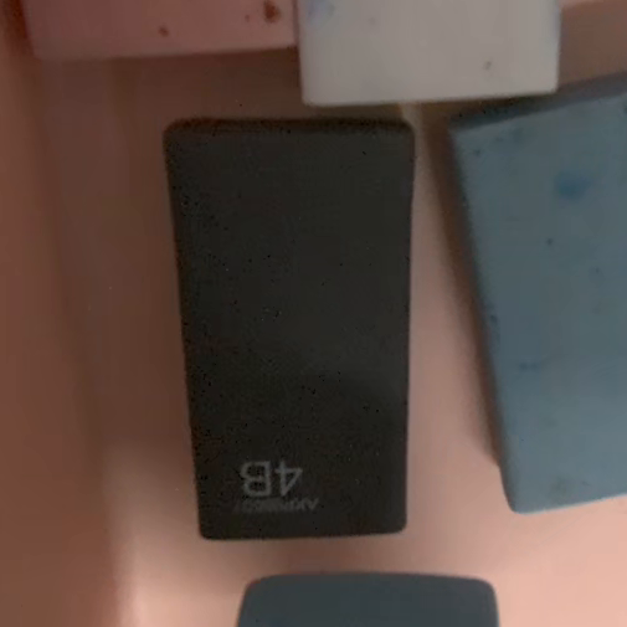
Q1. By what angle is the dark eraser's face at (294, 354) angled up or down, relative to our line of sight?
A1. down by 25 deg

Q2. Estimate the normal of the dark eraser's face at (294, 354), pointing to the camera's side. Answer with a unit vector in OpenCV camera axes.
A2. x=0.01, y=0.38, z=-0.92

